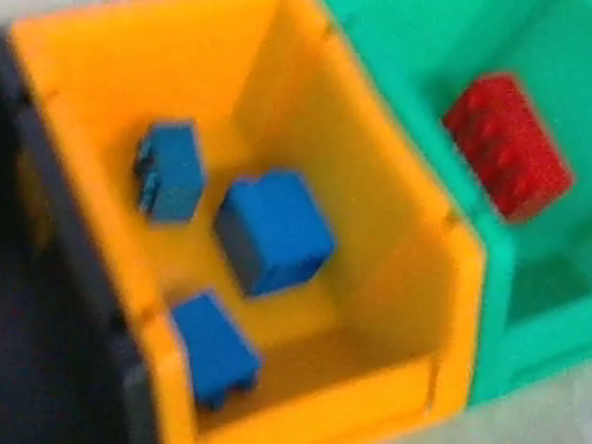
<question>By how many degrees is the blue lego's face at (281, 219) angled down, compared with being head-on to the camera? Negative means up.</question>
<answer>-32</answer>
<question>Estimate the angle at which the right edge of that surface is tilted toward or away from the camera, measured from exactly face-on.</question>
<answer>away by 19°</answer>
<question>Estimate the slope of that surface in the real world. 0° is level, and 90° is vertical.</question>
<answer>3°</answer>
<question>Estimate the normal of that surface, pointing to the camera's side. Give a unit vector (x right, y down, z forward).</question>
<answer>x=0.29, y=-0.51, z=-0.81</answer>
